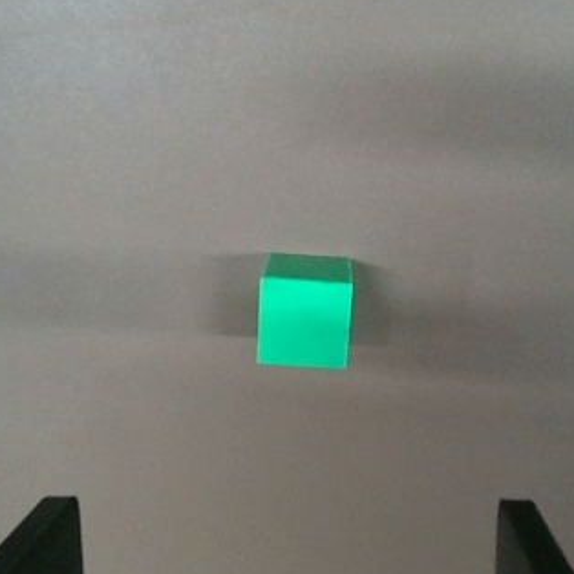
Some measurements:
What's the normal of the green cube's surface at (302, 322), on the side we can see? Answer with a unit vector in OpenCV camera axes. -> [-0.12, 0.25, -0.96]
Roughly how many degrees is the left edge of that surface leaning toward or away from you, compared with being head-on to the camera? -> 6° away from me.
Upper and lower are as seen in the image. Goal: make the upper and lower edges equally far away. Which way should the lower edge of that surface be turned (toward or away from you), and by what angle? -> Turn it 17° toward me.
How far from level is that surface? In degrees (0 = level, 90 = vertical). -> 5°.
